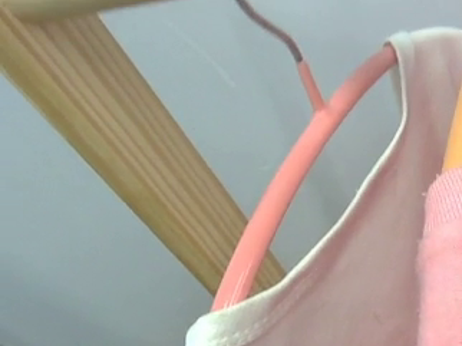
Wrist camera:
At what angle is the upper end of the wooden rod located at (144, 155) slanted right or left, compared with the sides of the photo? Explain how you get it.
Ends: upper (15, 2); lower (241, 272)
Result: left by 40°

